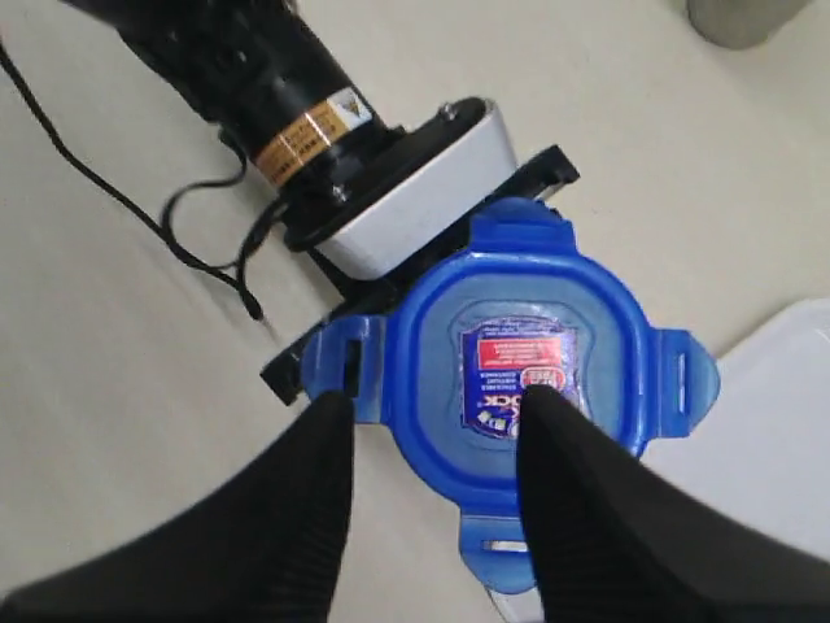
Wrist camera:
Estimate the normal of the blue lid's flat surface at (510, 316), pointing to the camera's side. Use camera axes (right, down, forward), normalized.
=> x=-0.08, y=-0.15, z=-0.99
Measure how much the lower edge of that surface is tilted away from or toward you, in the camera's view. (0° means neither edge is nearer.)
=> 8° toward
